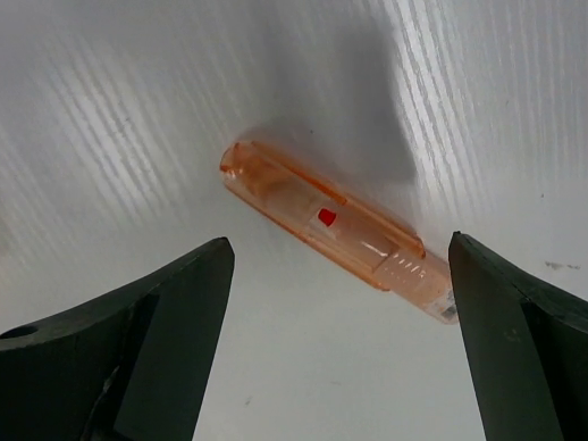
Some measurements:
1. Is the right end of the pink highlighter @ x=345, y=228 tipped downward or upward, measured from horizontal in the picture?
Down.
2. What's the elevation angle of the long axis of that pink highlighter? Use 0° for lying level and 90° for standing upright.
3°.
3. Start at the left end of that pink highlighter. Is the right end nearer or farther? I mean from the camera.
Farther.
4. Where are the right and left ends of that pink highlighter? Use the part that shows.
x=465, y=308 and x=227, y=149
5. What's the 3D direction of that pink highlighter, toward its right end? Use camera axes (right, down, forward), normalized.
(0.81, 0.53, 0.24)
